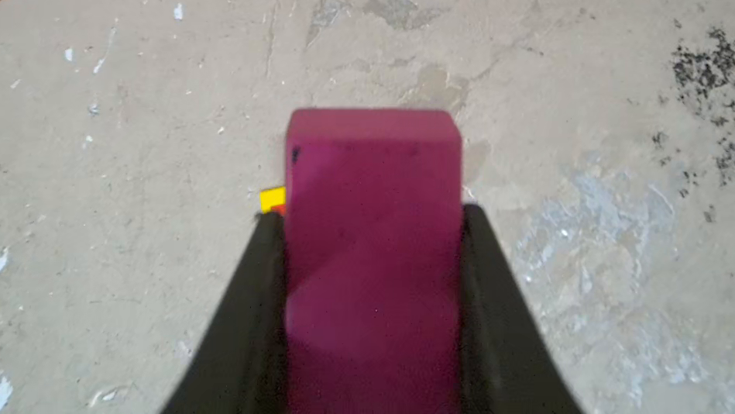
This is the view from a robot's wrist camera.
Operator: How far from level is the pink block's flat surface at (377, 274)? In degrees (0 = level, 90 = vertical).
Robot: 19°
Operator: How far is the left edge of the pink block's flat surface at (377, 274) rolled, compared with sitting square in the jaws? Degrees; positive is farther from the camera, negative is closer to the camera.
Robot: -3
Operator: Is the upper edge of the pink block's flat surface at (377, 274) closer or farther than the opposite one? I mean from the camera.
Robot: closer
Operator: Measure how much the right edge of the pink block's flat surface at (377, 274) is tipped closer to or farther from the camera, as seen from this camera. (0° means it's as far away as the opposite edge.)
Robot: 6° farther
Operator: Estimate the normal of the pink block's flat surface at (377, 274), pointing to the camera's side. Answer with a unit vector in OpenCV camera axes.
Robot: (0.08, 0.29, -0.96)
